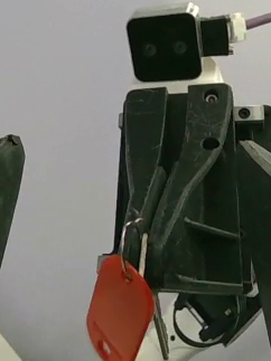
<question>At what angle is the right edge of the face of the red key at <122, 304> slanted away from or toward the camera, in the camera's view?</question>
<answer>toward the camera by 29 degrees</answer>
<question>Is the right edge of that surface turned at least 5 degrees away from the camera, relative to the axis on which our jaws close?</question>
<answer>no</answer>
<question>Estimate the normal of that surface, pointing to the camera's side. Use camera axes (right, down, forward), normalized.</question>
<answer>[-0.46, -0.27, -0.85]</answer>
